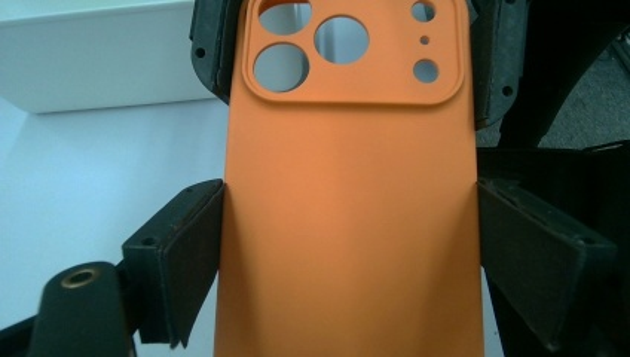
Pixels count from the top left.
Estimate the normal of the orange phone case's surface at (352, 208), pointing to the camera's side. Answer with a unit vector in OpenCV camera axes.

x=-0.01, y=-0.20, z=-0.98

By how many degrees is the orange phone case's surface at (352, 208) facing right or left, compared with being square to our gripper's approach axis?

left by 1 degree

